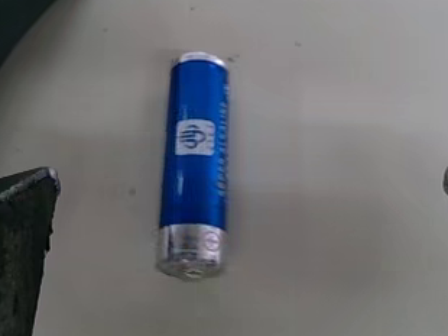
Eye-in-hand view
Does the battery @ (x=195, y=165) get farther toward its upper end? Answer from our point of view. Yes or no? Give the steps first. Ends: upper (x=202, y=52); lower (x=189, y=279)
Axis, lower to upper (right, down, forward): (0.03, -0.91, 0.41)
Result: yes
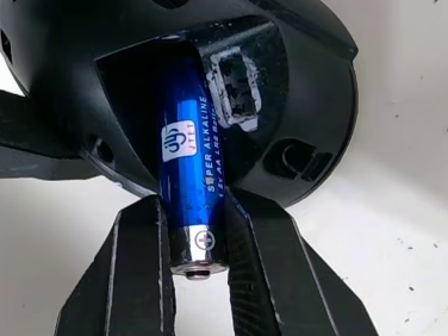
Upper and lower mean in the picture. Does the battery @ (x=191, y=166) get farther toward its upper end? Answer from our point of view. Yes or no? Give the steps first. Ends: upper (x=182, y=53); lower (x=199, y=278)
Axis, lower to upper (right, down, forward): (-0.10, -0.93, 0.34)
Result: yes
